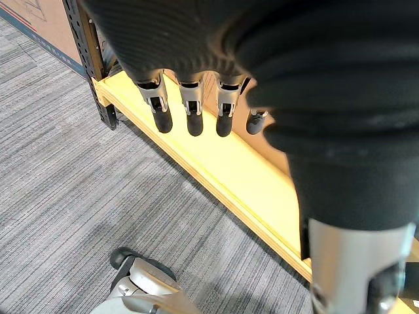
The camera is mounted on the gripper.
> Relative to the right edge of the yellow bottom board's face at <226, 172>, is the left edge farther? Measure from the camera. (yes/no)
No
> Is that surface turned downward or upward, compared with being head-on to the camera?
Upward
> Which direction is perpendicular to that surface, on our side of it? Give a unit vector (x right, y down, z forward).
x=0.24, y=-0.37, z=-0.90
